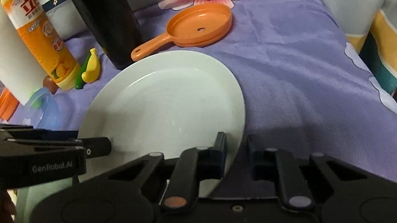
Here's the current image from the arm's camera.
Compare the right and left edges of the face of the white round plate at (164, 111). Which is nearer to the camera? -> the right edge
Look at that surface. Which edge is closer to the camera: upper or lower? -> the lower edge
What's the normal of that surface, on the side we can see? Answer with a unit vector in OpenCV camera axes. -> [-0.34, -0.52, -0.79]
